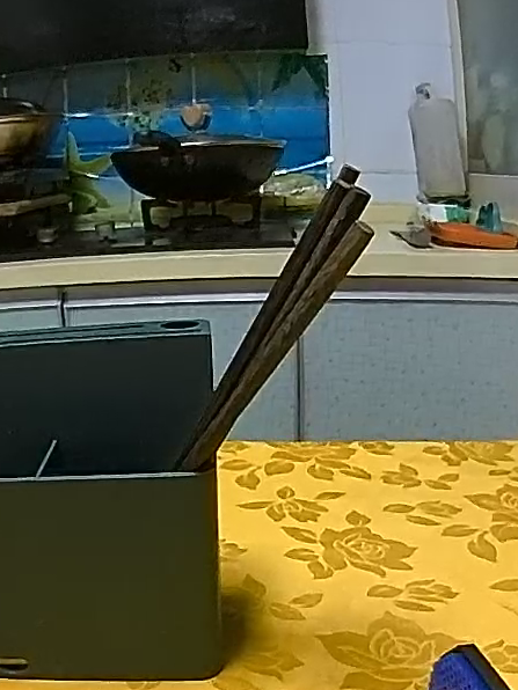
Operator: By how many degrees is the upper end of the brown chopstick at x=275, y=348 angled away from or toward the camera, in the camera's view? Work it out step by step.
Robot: Ends: upper x=364, y=224; lower x=185, y=472
Axis, lower to upper (right, down, forward): x=0.51, y=-0.73, z=-0.45
Result: toward by 28°
